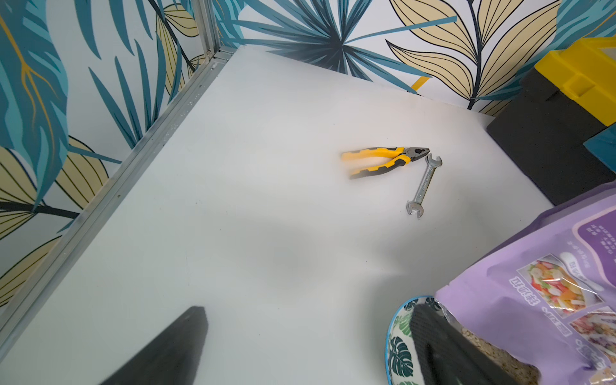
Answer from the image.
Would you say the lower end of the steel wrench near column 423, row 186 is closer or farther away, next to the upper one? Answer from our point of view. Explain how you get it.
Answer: Ends: lower column 411, row 215; upper column 436, row 155
Axis, upper to lower (right, down, forward): [-0.56, 0.67, -0.49]
Result: Closer.
